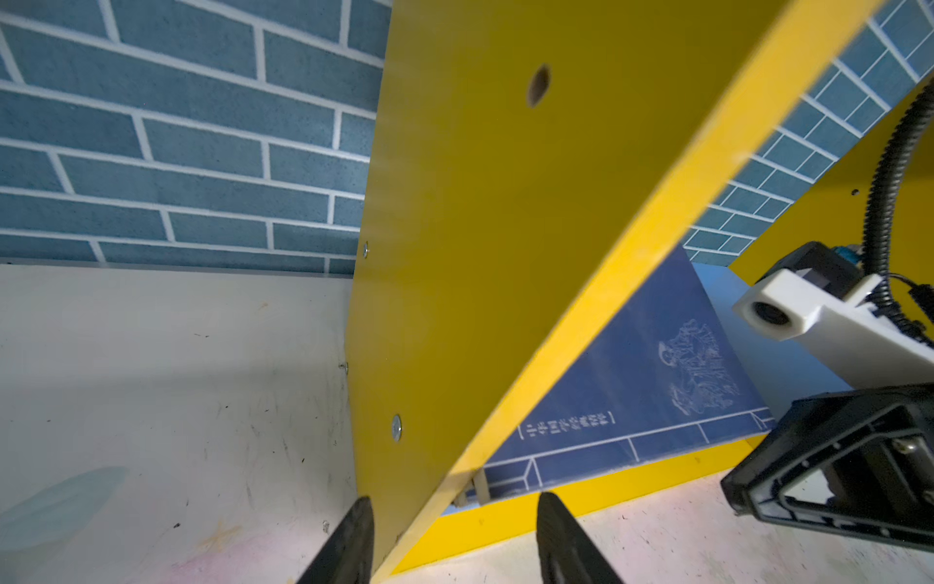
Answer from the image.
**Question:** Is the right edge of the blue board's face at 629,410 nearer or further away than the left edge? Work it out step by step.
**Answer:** Normal (right, down, forward): x=0.37, y=-0.57, z=-0.73
Result: further away

